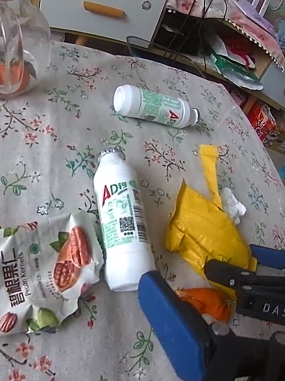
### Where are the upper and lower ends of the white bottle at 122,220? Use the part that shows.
109,149 and 131,291

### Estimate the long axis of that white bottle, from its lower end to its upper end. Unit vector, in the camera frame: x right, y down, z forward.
x=-0.21, y=-0.85, z=0.49

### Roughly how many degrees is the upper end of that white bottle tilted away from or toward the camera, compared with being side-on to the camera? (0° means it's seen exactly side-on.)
26° away

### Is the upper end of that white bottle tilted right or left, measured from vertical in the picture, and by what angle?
9° left

